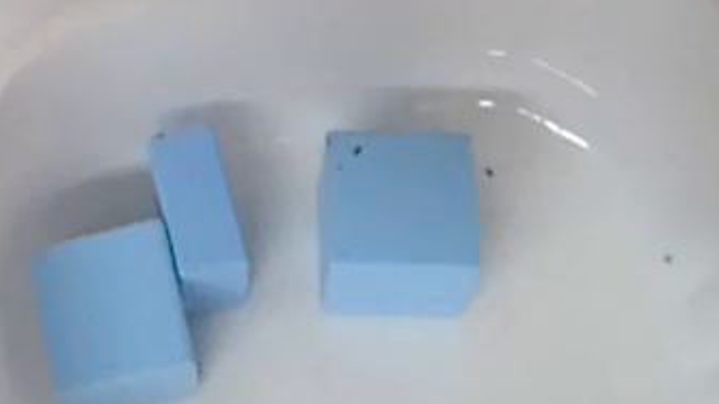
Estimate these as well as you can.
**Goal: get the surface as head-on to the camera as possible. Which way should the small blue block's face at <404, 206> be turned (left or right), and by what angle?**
Turn it left by 8 deg

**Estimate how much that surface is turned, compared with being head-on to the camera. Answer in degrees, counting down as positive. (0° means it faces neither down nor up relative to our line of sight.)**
-26

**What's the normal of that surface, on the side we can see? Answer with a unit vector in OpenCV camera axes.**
[0.10, -0.44, -0.89]

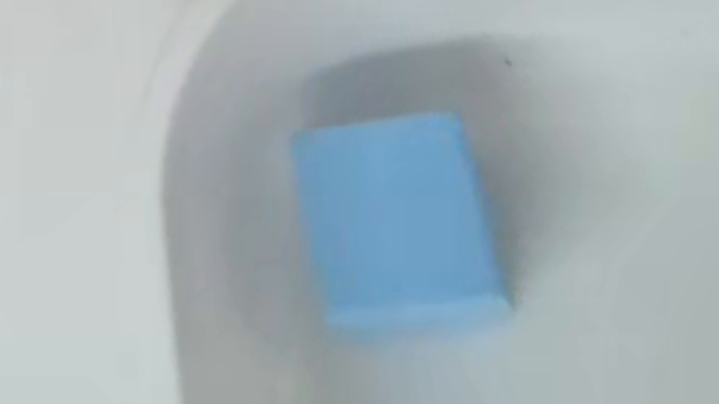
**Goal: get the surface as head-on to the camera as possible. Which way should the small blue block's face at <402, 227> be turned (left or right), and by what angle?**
Turn it right by 7 deg

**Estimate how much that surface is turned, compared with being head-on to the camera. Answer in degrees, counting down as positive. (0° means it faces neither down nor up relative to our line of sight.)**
-14

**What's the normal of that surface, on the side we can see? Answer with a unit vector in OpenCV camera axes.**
[-0.14, -0.25, -0.96]

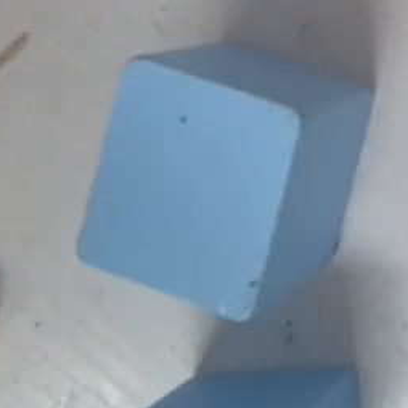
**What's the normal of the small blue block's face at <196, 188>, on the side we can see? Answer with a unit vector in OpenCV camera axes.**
[-0.46, 0.18, -0.87]

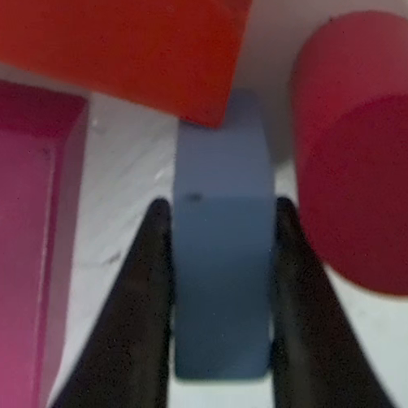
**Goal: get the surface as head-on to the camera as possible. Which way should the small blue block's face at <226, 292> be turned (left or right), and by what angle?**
Turn it left by 2 deg

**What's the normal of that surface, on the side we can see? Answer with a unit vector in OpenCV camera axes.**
[0.00, 0.52, -0.86]

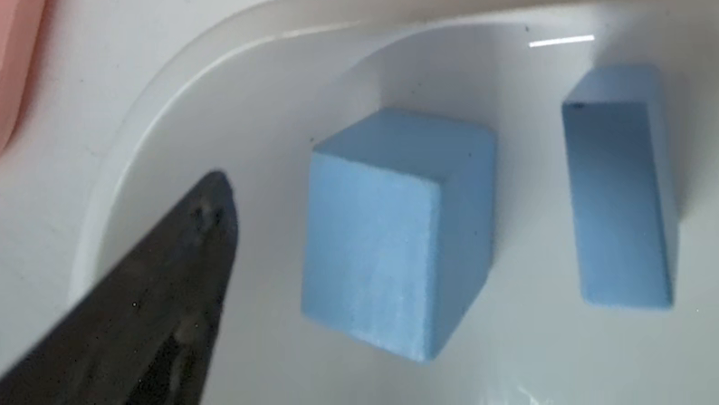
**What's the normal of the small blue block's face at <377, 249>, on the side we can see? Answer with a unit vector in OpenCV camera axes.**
[-0.57, 0.26, -0.78]

